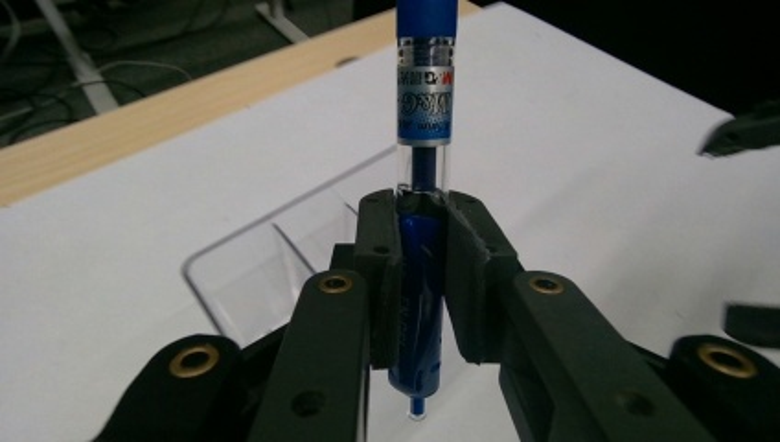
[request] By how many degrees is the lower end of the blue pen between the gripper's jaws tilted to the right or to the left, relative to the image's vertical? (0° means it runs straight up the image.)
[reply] 1° left
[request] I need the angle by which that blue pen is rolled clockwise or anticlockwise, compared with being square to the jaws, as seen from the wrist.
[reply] 1° clockwise
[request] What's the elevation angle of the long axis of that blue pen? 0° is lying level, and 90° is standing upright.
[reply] 46°
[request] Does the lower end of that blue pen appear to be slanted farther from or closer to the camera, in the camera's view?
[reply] farther
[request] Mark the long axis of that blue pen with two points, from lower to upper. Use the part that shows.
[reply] (418, 419) and (428, 0)
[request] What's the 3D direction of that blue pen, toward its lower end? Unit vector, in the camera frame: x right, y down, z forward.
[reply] (-0.01, 0.99, 0.17)
